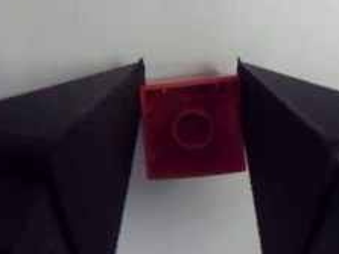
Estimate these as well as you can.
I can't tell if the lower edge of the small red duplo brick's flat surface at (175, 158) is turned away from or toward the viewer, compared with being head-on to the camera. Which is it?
away from the viewer
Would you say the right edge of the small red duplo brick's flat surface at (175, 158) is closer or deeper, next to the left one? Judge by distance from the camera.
closer
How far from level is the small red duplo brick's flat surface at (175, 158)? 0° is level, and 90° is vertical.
6°
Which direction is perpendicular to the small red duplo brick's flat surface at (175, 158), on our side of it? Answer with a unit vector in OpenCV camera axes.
x=-0.16, y=0.35, z=-0.92
